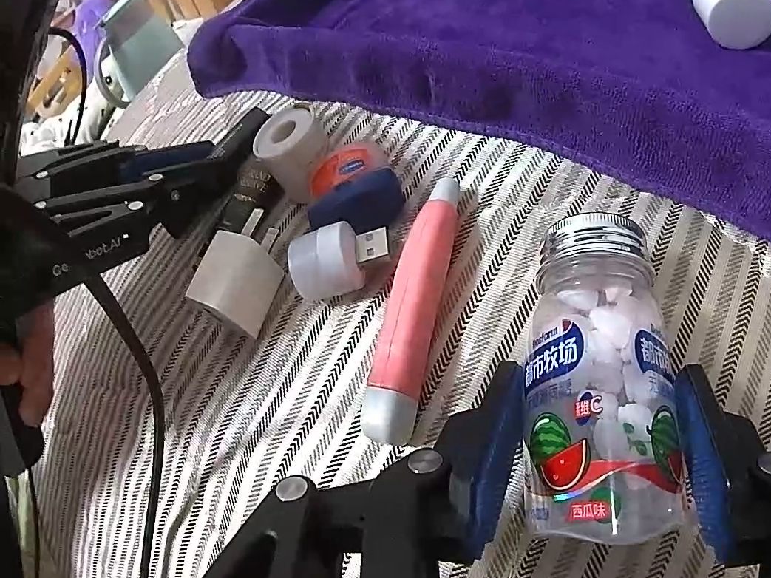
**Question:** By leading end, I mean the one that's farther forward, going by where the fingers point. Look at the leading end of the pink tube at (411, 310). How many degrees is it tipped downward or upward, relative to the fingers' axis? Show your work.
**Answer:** Ends: upper (449, 177); lower (384, 444)
Axis, lower to upper (right, down, forward): x=0.27, y=-0.89, z=0.38
Fingers: x=0.44, y=-0.31, z=0.84
Result: 44 deg upward

